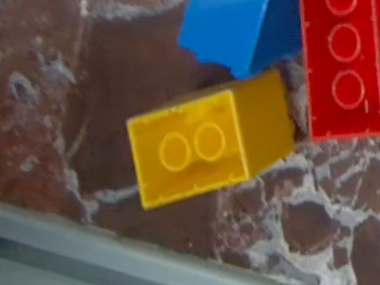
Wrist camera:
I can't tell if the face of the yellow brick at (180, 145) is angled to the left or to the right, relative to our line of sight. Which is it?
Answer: left
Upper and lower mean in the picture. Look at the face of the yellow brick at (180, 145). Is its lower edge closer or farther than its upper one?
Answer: farther
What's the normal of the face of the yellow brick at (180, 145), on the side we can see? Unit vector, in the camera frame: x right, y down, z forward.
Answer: x=-0.71, y=0.33, z=-0.63
